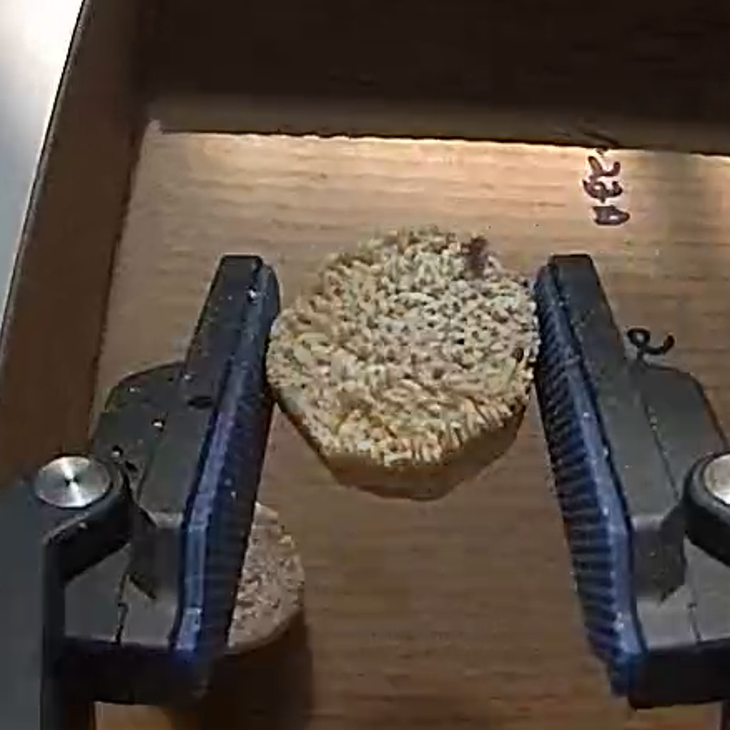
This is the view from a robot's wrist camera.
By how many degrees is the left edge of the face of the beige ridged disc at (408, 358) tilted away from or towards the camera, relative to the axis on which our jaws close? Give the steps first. Normal (right, down, forward): x=-0.03, y=-0.37, z=-0.93
Line between the fingertips: x=1.00, y=0.01, z=-0.03
Result: 0°
